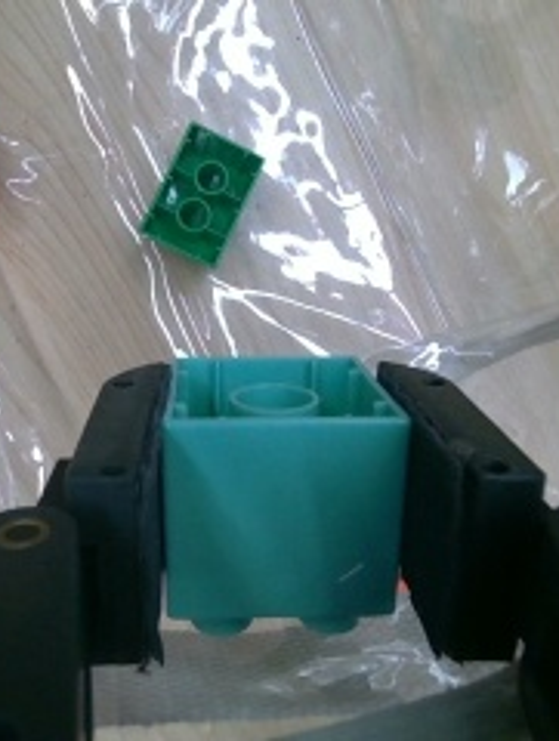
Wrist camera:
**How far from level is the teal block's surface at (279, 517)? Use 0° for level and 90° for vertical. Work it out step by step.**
Normal (right, down, forward): (0.12, 0.20, -0.97)
Up: (0.24, -0.06, -0.97)
Result: 17 degrees

